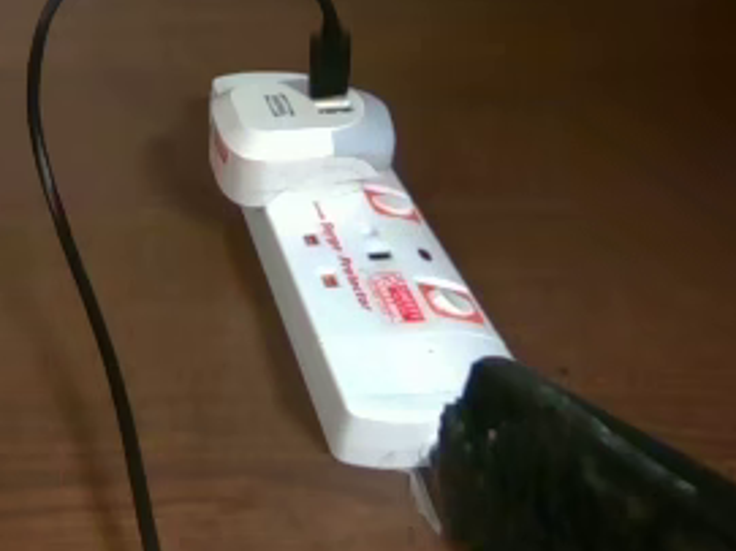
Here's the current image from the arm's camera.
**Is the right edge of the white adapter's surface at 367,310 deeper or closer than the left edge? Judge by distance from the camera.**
deeper

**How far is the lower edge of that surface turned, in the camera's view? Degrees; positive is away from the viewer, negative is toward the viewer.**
-46

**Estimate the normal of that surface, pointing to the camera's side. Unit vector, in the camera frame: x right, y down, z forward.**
[0.20, -0.73, -0.66]

